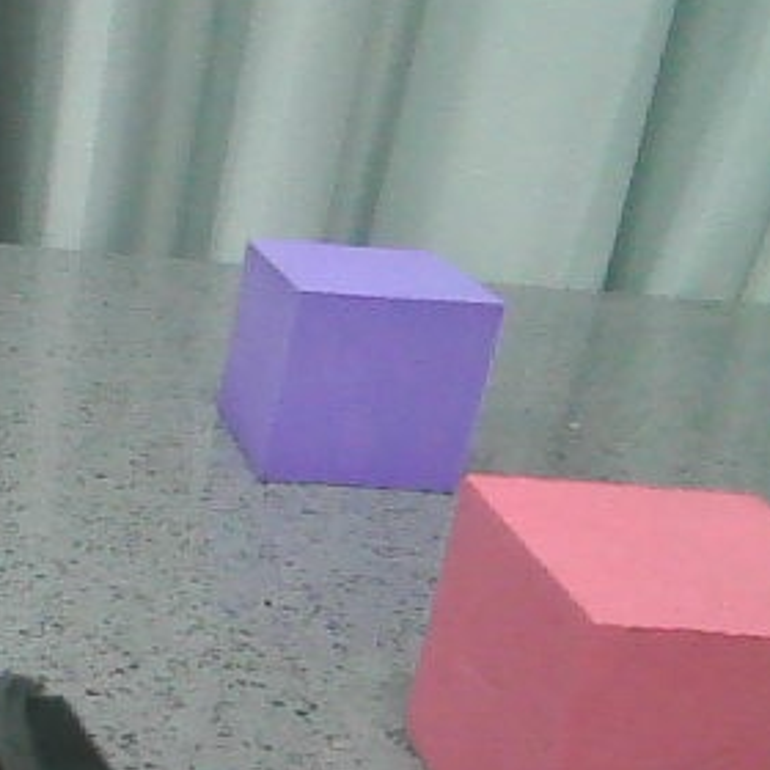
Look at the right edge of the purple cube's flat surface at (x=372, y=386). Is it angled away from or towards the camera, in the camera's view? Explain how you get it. Normal (right, down, forward): x=0.30, y=0.35, z=-0.89
Result: away from the camera
